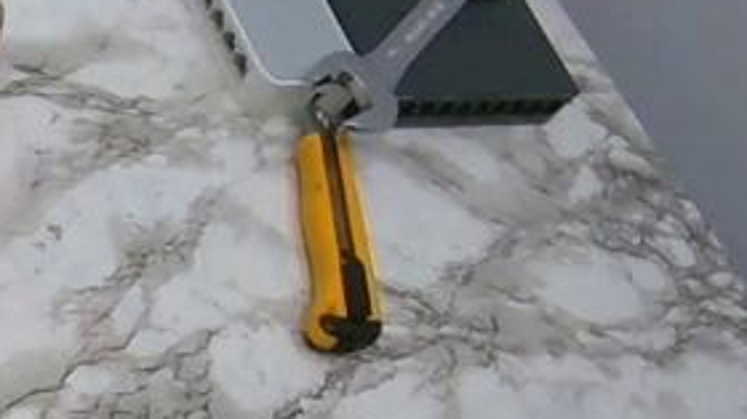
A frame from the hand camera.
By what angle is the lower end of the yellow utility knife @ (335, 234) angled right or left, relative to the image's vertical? Right by 7 deg
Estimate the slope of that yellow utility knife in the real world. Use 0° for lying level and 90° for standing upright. 2 deg
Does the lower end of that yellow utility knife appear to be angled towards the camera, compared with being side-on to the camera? Yes
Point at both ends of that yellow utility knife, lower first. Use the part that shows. (350, 351) and (319, 111)
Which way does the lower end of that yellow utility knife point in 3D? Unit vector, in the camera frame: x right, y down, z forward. x=0.15, y=0.72, z=-0.68
